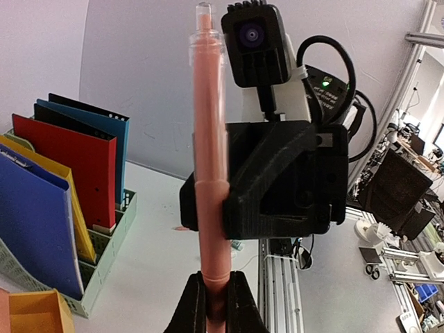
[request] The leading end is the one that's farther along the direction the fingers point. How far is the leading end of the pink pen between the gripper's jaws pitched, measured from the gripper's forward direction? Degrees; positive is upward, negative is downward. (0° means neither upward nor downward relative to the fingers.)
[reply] 75
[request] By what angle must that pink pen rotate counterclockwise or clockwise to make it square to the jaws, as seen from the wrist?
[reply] turn it 2 degrees clockwise
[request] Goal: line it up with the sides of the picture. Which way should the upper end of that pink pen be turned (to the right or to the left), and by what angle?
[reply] turn it 2 degrees to the right
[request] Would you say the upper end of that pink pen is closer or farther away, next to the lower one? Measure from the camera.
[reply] closer
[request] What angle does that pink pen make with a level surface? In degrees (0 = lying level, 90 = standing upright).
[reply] 63 degrees
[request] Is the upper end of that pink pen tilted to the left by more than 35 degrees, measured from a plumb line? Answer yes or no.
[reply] no
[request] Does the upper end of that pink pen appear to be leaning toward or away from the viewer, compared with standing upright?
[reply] away from the viewer
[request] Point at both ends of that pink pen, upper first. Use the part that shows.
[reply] (205, 2) and (218, 332)
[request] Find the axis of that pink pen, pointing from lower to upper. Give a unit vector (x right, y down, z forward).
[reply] (-0.03, -0.98, -0.20)
